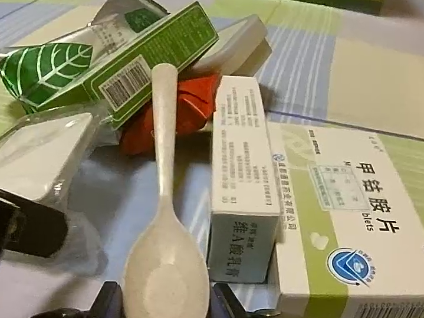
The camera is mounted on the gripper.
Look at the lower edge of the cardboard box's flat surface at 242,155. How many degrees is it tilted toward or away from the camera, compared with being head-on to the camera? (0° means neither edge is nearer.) 57° toward
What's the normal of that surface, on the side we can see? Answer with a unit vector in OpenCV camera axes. [0.06, -0.83, -0.56]
